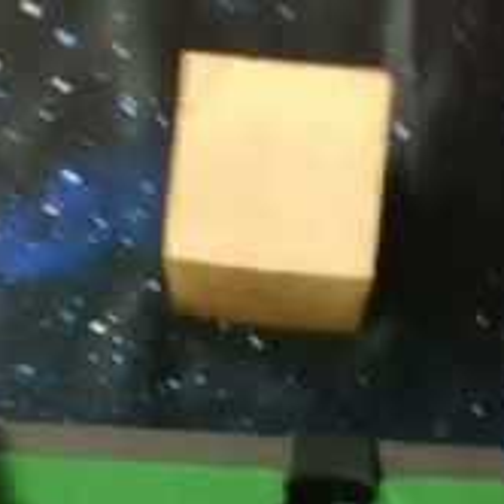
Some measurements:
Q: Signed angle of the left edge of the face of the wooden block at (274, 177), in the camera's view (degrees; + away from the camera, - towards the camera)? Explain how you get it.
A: Normal (right, down, forward): [-0.03, -0.28, -0.96]
Result: 1
